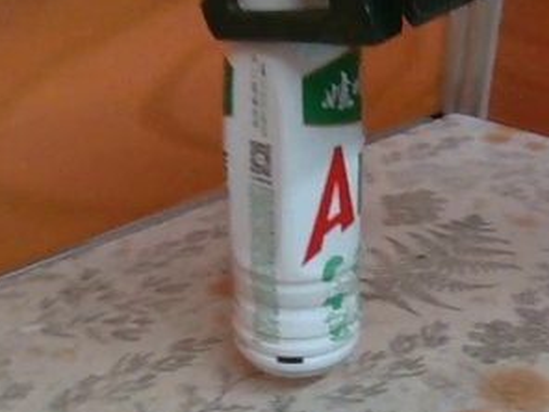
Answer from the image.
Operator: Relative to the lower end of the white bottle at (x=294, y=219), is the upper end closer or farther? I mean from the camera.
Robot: closer
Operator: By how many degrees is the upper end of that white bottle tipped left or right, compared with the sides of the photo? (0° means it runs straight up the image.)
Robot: left by 1 degree
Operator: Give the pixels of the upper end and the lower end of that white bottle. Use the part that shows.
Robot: (x=293, y=41) and (x=296, y=377)
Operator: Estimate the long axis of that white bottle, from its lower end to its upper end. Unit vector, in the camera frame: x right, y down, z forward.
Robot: [-0.03, -0.89, -0.46]
